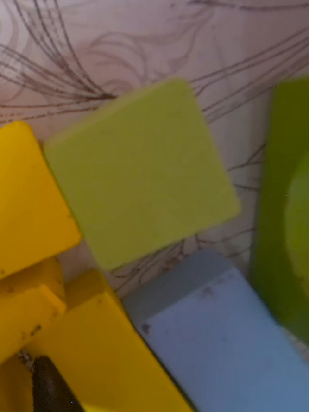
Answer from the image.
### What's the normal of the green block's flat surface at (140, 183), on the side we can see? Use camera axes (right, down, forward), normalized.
(0.31, 0.23, -0.92)

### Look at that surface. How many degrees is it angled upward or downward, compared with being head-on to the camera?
10 deg downward

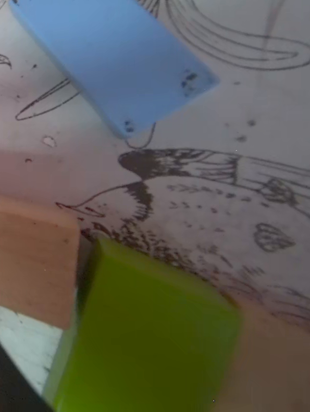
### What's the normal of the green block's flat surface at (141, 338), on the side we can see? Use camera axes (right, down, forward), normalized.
(0.15, 0.09, -0.98)

